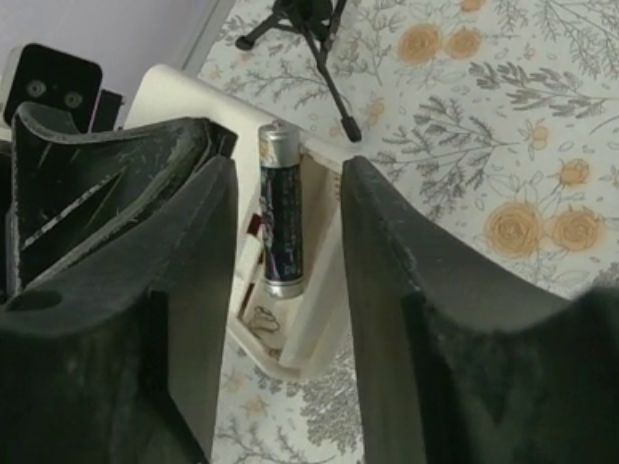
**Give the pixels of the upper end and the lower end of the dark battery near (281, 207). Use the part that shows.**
(279, 120) and (282, 298)

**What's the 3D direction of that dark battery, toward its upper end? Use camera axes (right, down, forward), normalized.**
x=-0.02, y=-0.99, z=-0.12

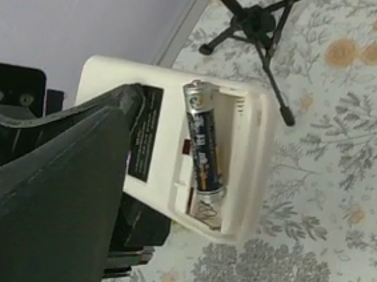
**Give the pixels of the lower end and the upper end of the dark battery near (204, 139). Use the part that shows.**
(210, 199) and (198, 80)

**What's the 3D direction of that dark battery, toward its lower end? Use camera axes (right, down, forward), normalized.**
x=0.11, y=0.96, z=0.25

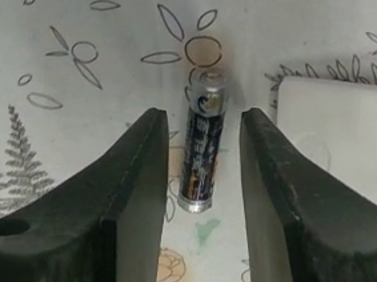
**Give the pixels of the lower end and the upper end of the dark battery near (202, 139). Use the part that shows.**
(193, 212) and (210, 68)

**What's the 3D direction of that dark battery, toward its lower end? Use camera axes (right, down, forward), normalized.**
x=-0.10, y=0.89, z=0.44

